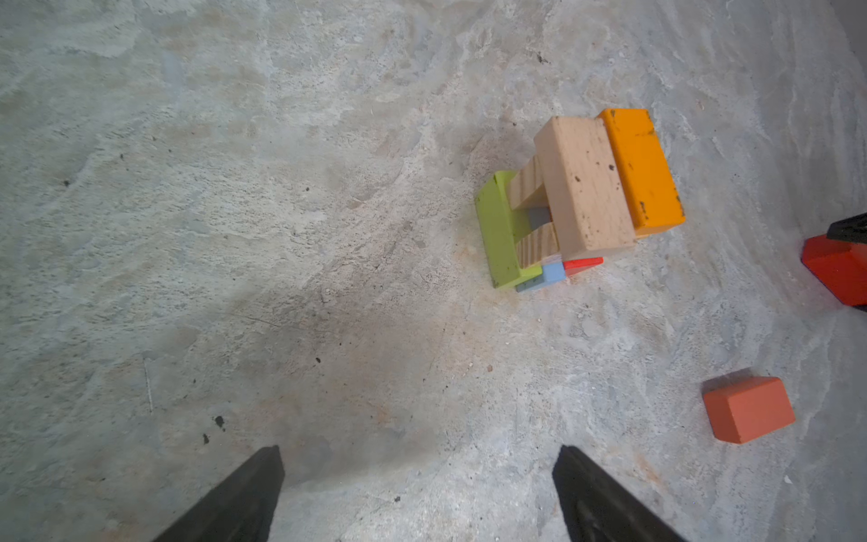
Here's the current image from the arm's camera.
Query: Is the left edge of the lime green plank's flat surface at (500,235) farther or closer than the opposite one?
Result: Farther
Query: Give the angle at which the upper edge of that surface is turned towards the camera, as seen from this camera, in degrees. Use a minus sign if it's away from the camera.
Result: 6
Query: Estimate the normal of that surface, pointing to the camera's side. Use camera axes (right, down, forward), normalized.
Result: x=-0.92, y=0.11, z=-0.36
